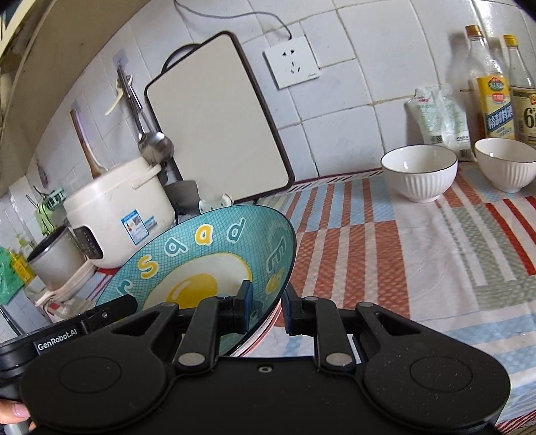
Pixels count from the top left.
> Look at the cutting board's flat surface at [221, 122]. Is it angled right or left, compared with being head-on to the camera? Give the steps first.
Normal (right, down, forward): (-0.34, 0.43, -0.83)
Result: left
